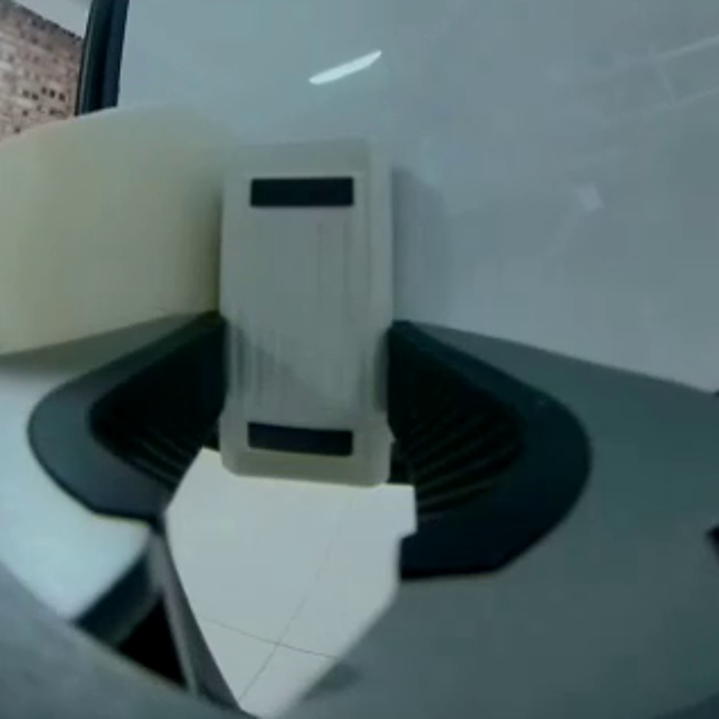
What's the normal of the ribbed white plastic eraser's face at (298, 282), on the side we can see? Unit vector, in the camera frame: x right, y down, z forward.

(-0.06, 0.39, -0.92)

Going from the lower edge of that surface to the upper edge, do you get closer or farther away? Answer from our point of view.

closer

